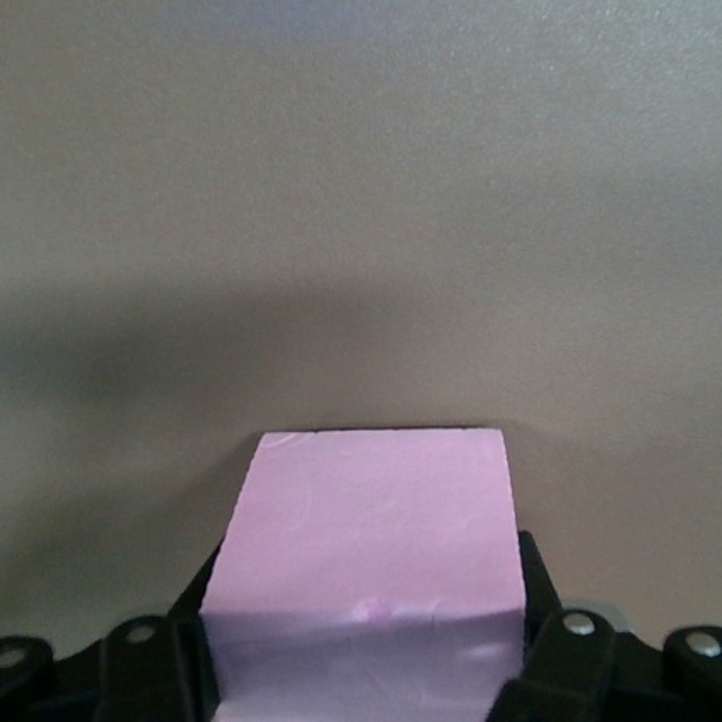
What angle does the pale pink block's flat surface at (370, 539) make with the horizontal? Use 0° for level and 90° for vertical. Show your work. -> Normal (right, down, forward): [-0.05, -0.90, -0.43]
Up: [-0.07, 0.30, -0.95]
Result: 82°
